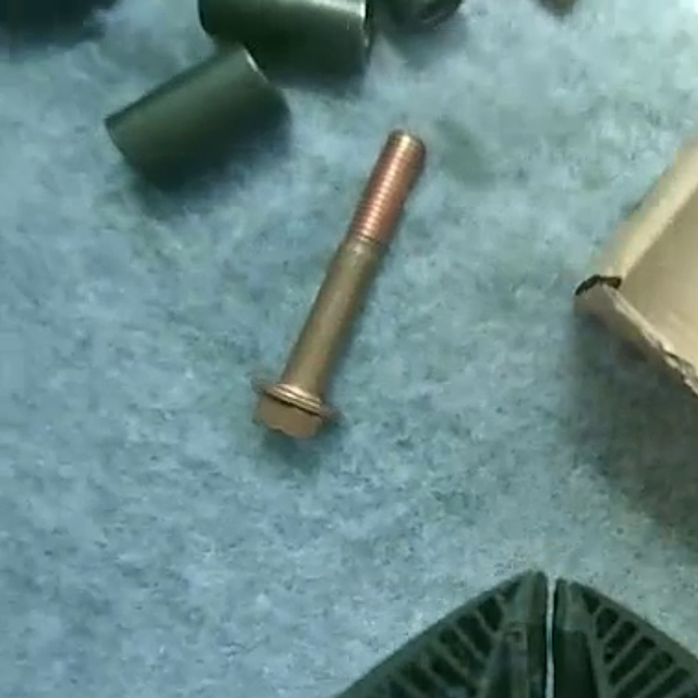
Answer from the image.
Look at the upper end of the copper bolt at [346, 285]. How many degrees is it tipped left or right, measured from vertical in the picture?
24 degrees right
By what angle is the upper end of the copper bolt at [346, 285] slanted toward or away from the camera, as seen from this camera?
6 degrees away
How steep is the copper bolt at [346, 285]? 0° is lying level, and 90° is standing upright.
5 degrees
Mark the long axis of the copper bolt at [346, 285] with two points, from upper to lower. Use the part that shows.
[412, 135] and [281, 432]
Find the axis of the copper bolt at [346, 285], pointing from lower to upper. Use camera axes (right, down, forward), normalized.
[0.40, -0.92, 0.04]
